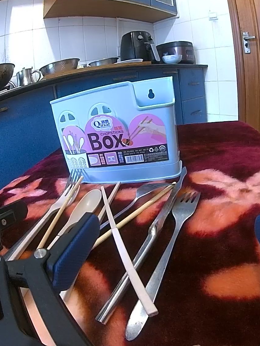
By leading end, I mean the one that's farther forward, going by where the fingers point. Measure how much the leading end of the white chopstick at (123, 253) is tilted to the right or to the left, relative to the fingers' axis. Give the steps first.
Ends: upper (101, 187); lower (153, 316)
Axis, lower to upper (right, down, forward): [-0.25, -0.37, 0.89]
Fingers: [0.23, -0.32, 0.92]
Result: 28 degrees left

